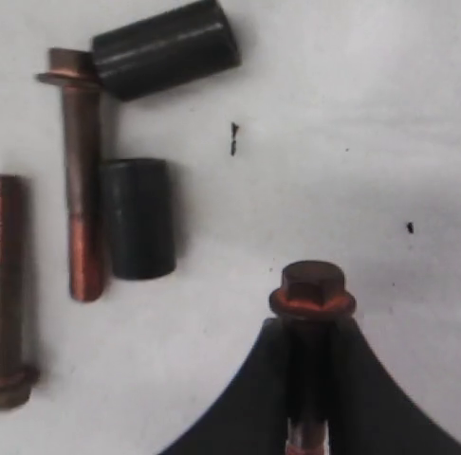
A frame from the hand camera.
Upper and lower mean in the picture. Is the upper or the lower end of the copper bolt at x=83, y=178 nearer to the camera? Upper.
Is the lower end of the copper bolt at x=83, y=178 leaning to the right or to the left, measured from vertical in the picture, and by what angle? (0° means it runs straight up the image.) Right by 2°.
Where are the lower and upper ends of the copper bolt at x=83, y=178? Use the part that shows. x=87, y=302 and x=78, y=50
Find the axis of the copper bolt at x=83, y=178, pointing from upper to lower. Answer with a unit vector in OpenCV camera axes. (-0.04, 0.95, 0.30)
